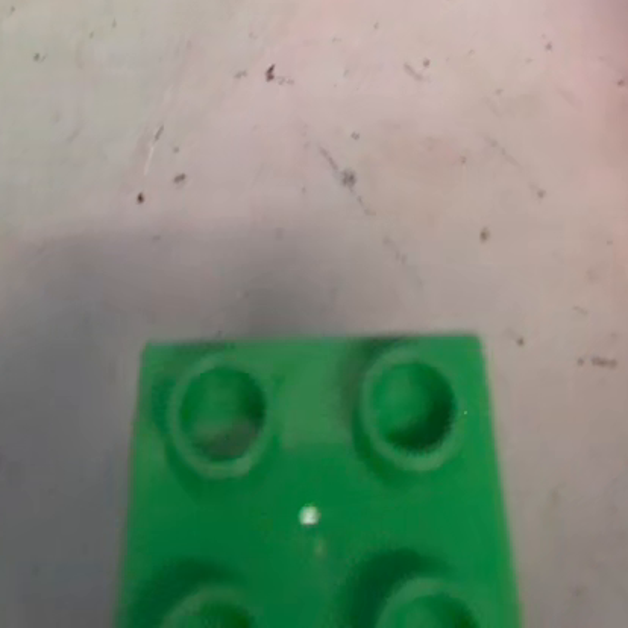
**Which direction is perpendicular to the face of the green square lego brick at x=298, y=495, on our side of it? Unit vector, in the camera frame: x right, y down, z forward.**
(0.00, -0.33, -0.94)

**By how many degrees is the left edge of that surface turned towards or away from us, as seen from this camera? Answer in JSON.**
{"direction": "away", "degrees": 1}

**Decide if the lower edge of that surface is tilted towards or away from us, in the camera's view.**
Towards

